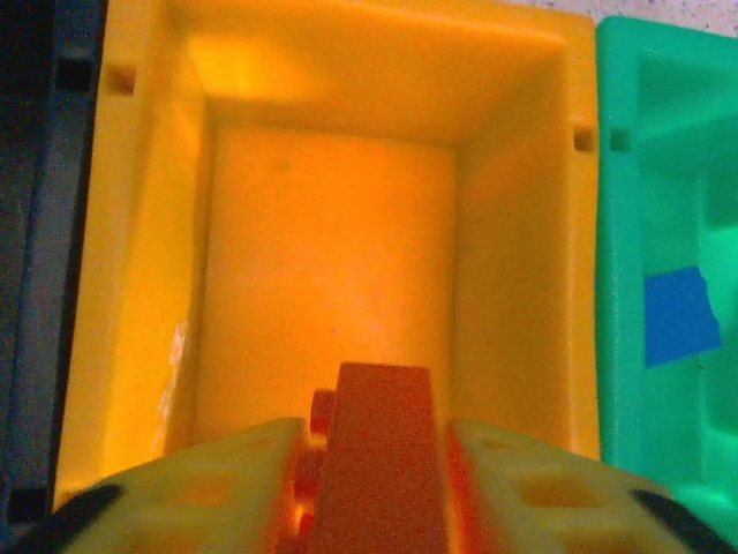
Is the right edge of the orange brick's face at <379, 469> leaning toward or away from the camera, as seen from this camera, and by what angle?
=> away from the camera by 2°
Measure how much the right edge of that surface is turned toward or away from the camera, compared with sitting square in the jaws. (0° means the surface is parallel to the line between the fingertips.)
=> away from the camera by 1°
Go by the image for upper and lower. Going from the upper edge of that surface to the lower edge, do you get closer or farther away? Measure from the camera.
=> closer
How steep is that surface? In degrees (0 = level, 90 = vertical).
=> 61°
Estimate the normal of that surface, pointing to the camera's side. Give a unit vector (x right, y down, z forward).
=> (0.02, -0.91, -0.42)
